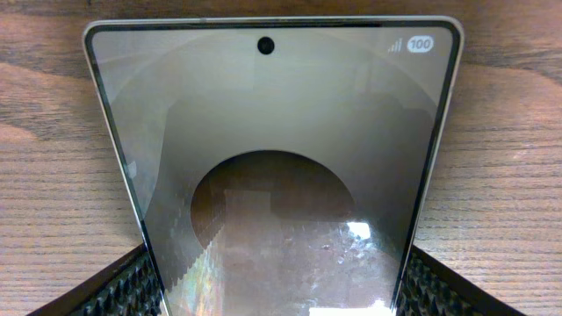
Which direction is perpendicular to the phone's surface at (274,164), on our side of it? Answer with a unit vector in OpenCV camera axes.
x=-0.03, y=0.47, z=-0.88
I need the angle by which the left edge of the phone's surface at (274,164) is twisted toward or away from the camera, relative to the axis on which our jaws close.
1 degree away
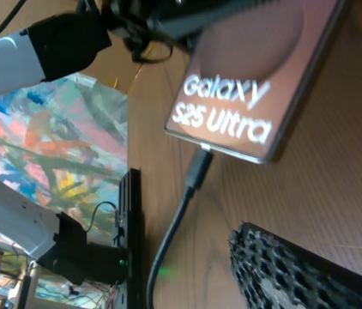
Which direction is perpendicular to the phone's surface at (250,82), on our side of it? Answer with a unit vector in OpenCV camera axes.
x=-0.68, y=-0.25, z=-0.69
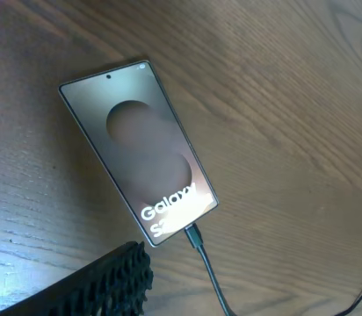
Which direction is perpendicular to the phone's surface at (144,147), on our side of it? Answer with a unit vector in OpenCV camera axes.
x=0.32, y=-0.01, z=-0.95
